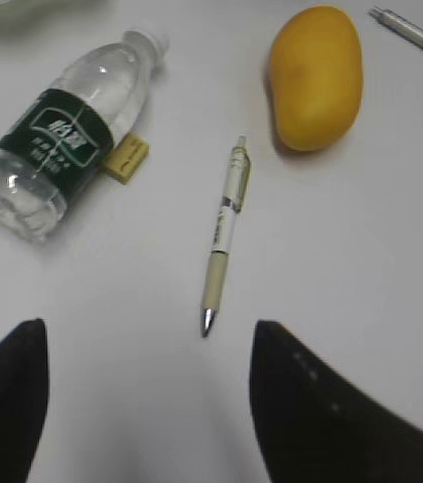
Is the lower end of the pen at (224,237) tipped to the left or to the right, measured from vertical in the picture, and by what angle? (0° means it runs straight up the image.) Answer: left by 12°
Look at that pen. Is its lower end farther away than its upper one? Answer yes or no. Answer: no
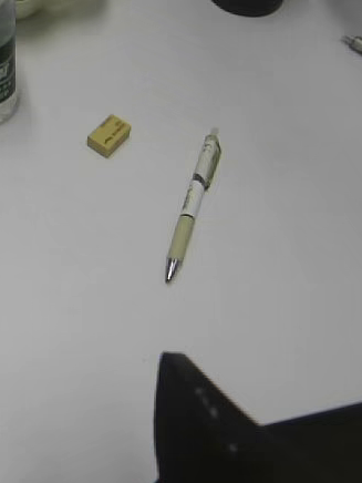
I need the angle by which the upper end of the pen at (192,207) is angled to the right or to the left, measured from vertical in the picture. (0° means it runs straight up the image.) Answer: right by 19°
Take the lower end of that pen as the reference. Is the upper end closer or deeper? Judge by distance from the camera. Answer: deeper
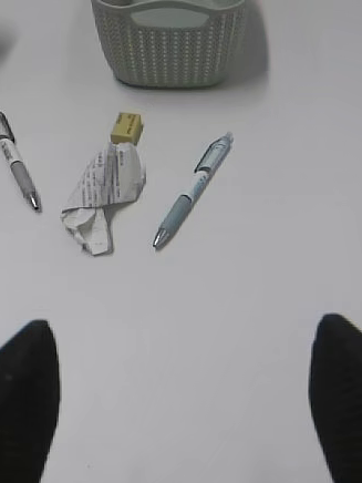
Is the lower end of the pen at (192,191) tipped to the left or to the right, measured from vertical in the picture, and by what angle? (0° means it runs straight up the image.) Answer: left by 32°
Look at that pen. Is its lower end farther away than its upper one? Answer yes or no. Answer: no
